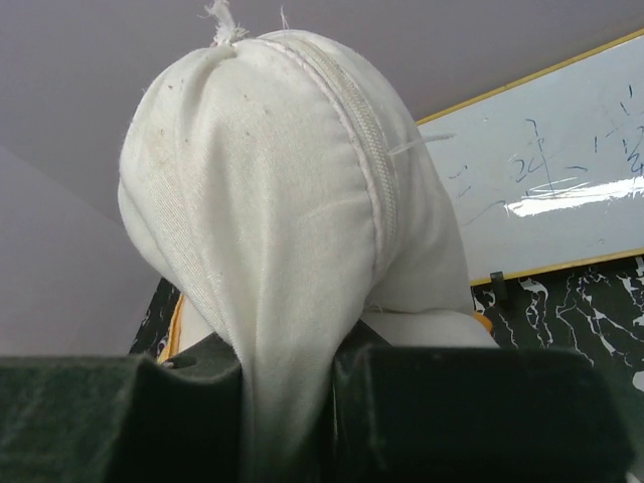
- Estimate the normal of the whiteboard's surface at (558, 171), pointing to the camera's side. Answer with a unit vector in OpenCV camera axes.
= [-0.52, -0.01, -0.85]
